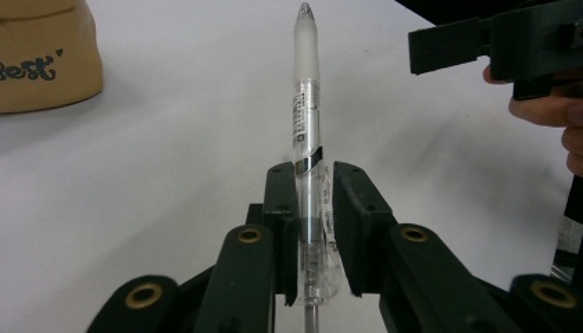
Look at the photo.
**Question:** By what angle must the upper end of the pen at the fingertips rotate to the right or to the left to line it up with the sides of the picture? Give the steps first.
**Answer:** Ends: upper [302, 3]; lower [314, 332]
Result: turn it to the right by 2 degrees

